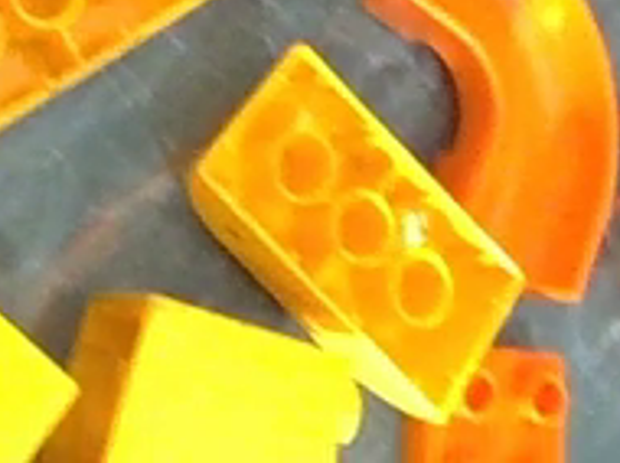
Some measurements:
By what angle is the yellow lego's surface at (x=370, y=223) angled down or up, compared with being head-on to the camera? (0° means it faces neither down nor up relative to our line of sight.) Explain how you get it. Normal (right, down, forward): (0.42, -0.03, -0.91)
Result: 3° up
